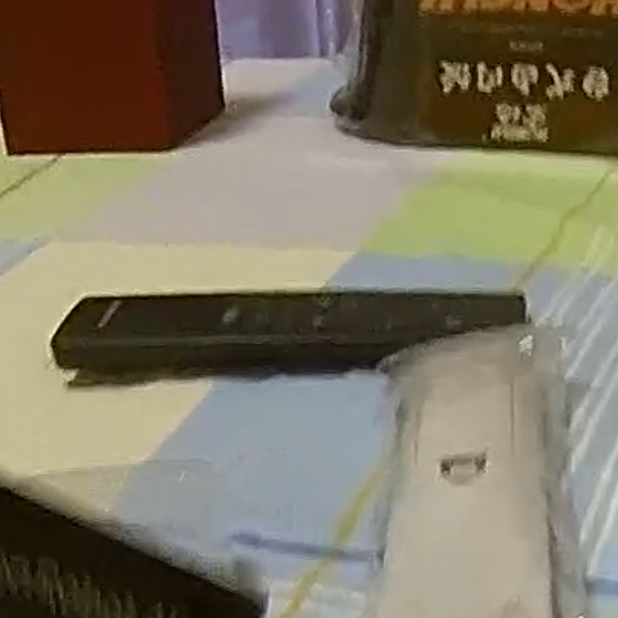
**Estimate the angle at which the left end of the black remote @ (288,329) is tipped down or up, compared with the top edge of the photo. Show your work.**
Ends: left (51,350); right (527,319)
Result: 4° down

